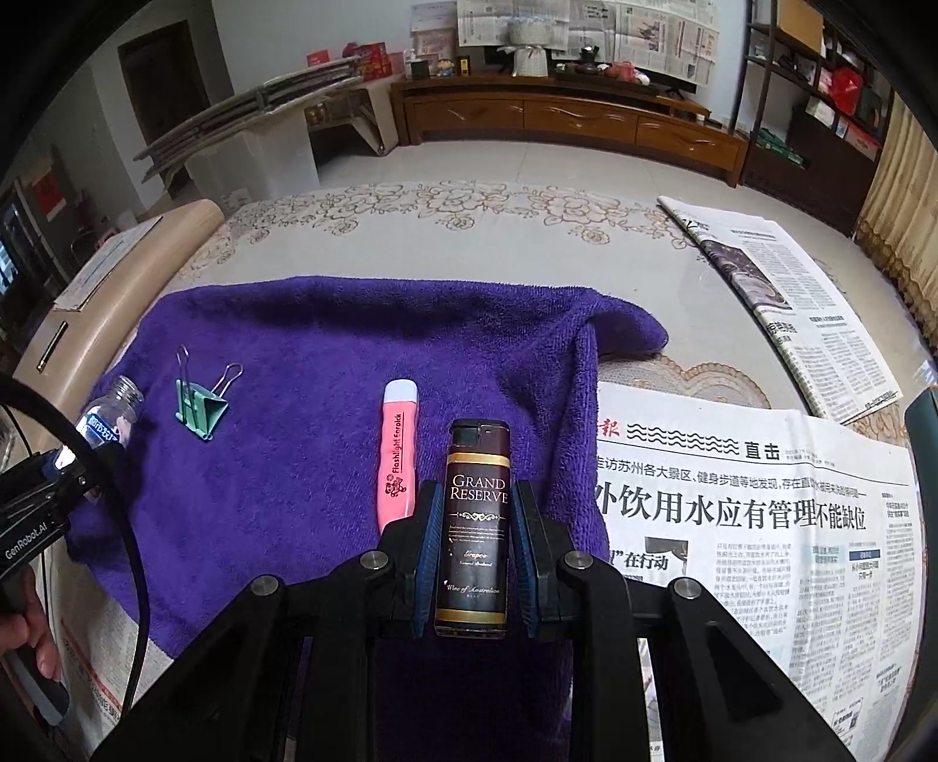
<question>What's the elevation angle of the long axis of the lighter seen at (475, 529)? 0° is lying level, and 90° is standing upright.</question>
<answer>3 degrees</answer>
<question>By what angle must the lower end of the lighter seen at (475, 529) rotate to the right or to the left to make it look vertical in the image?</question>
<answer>Turn it right by 2 degrees</answer>
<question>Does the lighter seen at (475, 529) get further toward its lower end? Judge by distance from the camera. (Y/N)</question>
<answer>N</answer>
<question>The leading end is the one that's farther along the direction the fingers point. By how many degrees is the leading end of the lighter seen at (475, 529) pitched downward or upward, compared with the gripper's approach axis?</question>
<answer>Up by 45 degrees</answer>
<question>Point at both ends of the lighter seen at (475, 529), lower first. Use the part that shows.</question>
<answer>(471, 638) and (479, 419)</answer>
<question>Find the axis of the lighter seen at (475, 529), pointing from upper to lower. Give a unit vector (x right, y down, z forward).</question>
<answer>[-0.05, 0.83, -0.55]</answer>
